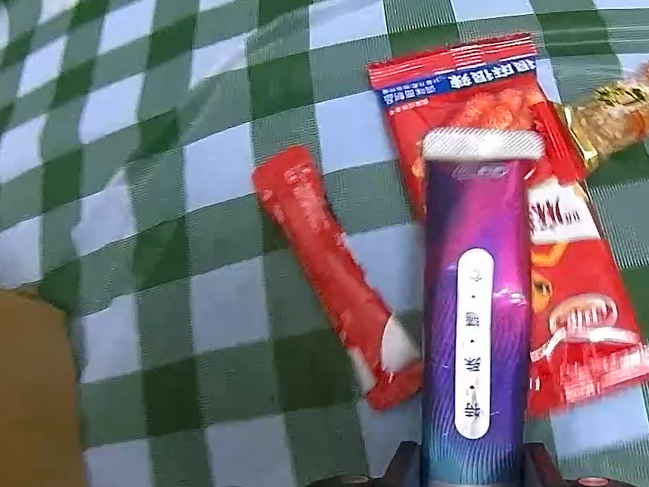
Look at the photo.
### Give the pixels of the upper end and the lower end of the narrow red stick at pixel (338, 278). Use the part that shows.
(271, 156) and (408, 398)

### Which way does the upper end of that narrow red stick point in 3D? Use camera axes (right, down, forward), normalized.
x=-0.45, y=-0.78, z=0.44

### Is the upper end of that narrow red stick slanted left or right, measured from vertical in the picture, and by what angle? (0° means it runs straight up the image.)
left by 30 degrees

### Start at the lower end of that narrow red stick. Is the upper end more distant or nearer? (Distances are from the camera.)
more distant

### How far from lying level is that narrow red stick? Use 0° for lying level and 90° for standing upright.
1 degree

